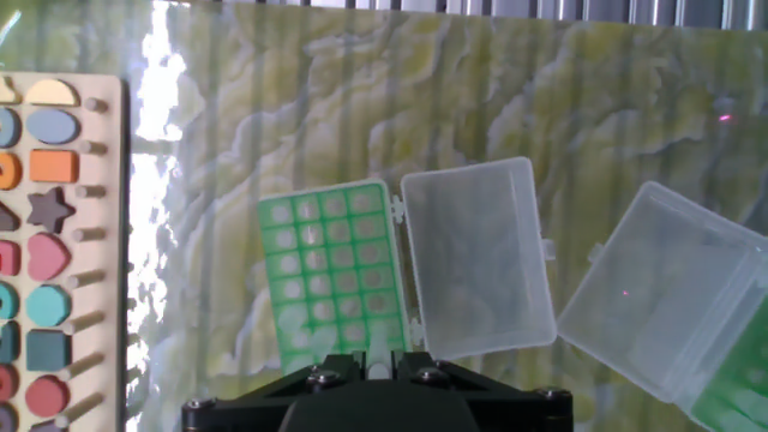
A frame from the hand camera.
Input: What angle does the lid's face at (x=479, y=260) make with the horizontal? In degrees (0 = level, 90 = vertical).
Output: 0°
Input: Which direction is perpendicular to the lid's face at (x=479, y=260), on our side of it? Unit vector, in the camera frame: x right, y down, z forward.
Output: [-0.06, 0.06, -1.00]
